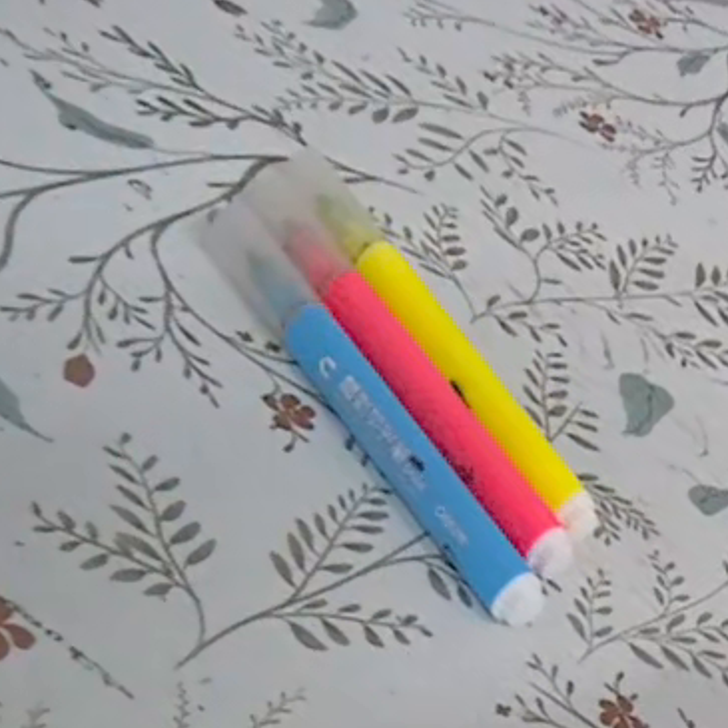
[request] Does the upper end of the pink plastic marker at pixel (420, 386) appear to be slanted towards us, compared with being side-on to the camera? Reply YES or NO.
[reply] NO
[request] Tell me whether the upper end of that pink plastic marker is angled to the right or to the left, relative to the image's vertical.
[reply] to the left
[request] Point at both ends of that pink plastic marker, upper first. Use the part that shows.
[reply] (254, 177) and (562, 565)
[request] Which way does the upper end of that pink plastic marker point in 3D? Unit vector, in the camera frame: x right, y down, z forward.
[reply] x=-0.50, y=-0.62, z=0.61
